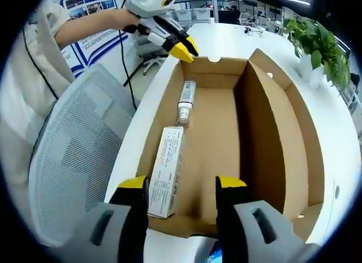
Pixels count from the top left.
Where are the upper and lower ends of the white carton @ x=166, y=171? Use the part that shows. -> x=175, y=125 and x=157, y=217
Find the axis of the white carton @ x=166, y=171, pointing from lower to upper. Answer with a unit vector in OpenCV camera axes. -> (0.16, -0.87, 0.48)
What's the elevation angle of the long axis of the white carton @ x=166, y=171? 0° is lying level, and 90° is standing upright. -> 1°
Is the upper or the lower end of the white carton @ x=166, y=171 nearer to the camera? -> the lower end
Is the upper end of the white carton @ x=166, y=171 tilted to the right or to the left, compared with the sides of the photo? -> to the right
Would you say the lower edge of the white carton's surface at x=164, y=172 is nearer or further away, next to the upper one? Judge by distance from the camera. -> nearer
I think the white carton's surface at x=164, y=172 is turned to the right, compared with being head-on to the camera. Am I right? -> no
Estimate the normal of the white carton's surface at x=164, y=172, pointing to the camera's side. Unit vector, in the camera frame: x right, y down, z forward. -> (-0.11, -0.50, -0.86)
